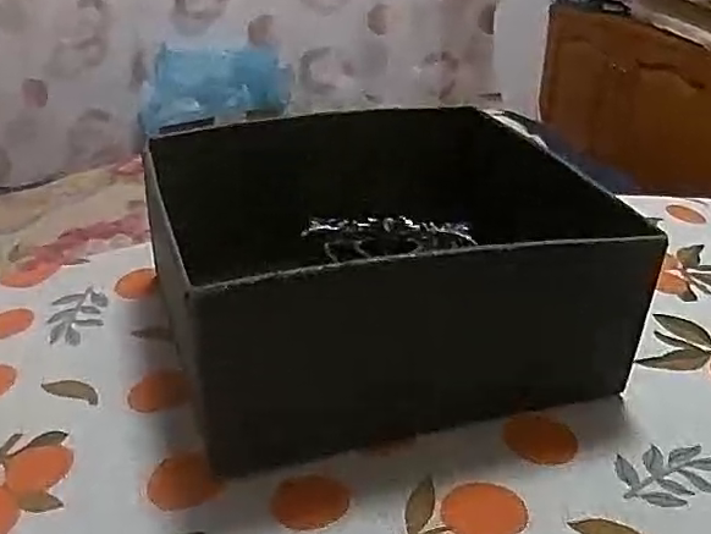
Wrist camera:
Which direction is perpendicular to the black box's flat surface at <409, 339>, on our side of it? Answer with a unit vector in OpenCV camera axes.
[0.32, 0.46, -0.83]
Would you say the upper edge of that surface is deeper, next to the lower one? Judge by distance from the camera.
no
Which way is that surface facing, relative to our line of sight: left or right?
right
